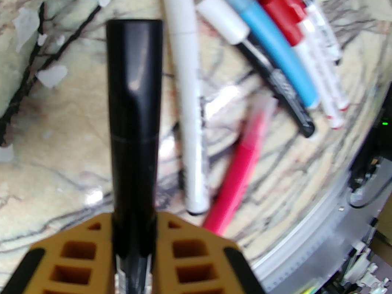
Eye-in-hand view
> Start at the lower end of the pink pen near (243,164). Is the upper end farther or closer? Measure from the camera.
Closer
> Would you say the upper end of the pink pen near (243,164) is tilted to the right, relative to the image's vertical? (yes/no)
Yes
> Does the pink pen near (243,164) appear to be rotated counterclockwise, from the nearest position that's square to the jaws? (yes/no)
No
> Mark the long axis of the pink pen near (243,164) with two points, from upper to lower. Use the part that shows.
(266,93) and (212,232)
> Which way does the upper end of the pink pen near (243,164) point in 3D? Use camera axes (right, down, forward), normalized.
(0.31, -0.93, -0.22)
